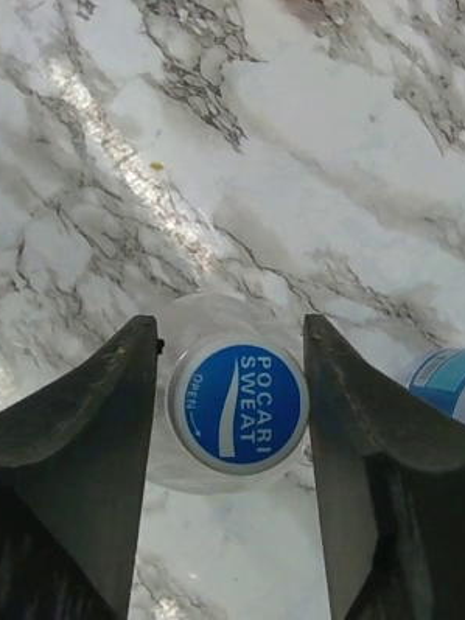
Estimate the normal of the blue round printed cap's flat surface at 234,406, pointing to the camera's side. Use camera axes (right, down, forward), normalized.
[0.09, -0.05, -0.99]
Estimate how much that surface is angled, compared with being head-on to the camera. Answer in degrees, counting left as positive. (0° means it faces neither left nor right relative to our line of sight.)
-5
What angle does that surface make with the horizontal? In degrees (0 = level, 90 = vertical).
5°.
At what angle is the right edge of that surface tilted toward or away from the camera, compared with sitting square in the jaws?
Away by 7°.
